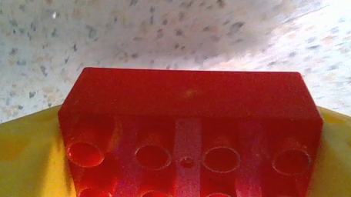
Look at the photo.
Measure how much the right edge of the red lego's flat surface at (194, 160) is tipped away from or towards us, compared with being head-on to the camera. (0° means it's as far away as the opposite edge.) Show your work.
Normal (right, down, forward): x=-0.06, y=0.50, z=-0.86
Result: 1° towards us
